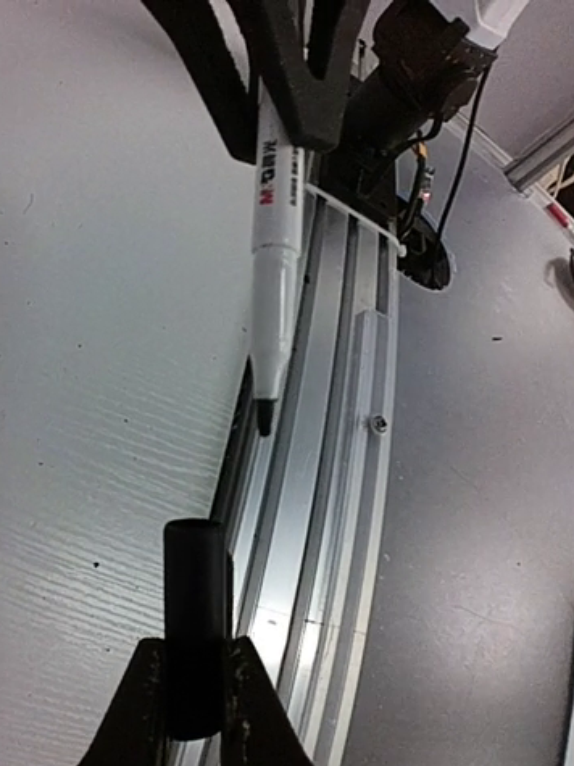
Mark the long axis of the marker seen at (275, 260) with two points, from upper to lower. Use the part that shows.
(278, 85) and (266, 434)
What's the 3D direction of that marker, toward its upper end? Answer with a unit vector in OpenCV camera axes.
[0.05, -0.99, 0.10]
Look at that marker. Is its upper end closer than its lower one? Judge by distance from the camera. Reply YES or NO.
NO
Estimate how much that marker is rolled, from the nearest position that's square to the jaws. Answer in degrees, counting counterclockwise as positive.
-5
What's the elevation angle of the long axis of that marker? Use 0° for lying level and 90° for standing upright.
19 degrees
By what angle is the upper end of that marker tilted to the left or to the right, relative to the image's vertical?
Right by 2 degrees
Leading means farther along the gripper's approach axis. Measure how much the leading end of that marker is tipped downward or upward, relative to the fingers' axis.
Up by 59 degrees
